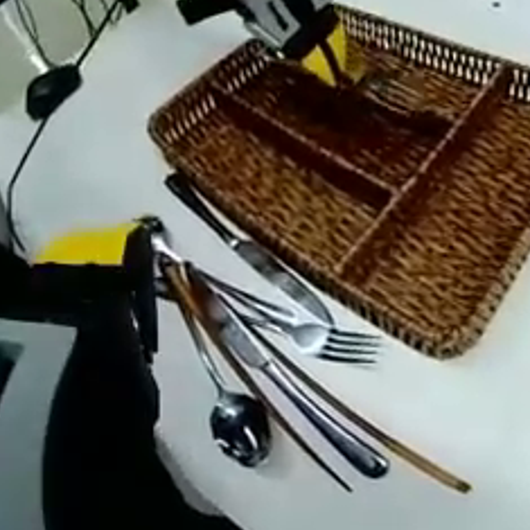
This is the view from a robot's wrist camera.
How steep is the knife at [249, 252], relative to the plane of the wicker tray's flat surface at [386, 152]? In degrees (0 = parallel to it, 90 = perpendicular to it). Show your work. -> Ends: right [337, 320]; left [168, 176]
Axis, left to right (right, down, forward): x=0.66, y=0.56, z=-0.50
Other normal: x=-0.32, y=-0.42, z=-0.85
Result: 1 deg
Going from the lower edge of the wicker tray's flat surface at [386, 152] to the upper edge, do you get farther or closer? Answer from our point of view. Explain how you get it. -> Normal (right, down, forward): x=-0.32, y=-0.42, z=-0.85
Result: farther
